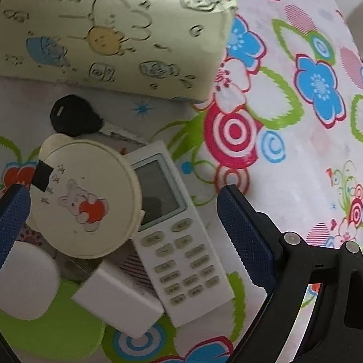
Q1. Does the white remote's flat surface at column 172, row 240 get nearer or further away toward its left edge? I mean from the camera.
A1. Nearer

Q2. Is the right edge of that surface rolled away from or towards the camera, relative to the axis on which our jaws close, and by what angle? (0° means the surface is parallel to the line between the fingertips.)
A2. Towards by 1 degree

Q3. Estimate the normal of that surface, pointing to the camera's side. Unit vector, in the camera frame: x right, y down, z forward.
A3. [0.21, -0.15, -0.97]

